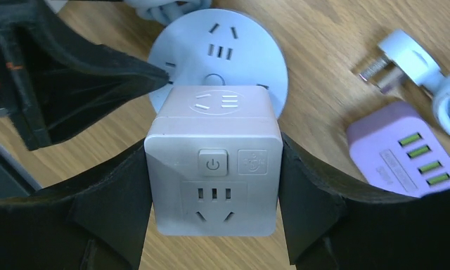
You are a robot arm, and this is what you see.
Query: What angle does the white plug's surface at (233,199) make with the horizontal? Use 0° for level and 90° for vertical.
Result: 14 degrees
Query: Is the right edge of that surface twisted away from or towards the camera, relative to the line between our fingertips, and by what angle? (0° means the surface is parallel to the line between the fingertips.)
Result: 1 degree towards
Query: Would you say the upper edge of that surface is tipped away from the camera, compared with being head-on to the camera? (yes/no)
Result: no
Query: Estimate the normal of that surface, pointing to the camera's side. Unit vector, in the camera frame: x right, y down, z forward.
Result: [-0.02, 0.47, -0.88]
